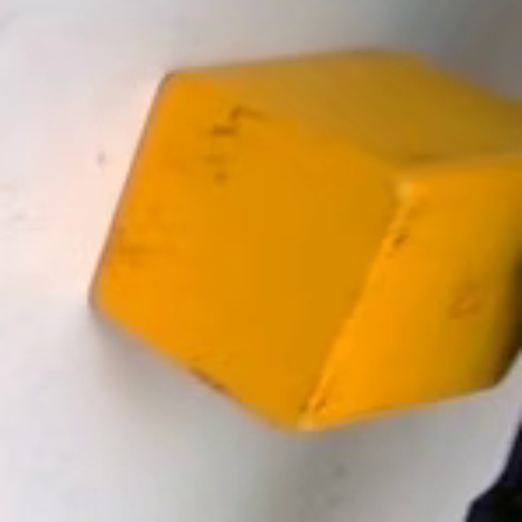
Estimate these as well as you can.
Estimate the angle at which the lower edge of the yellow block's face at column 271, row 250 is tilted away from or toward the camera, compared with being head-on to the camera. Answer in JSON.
{"direction": "away", "degrees": 13}
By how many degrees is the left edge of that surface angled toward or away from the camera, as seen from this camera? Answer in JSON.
{"direction": "away", "degrees": 42}
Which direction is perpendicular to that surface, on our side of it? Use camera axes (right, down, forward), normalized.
(-0.66, 0.17, -0.73)
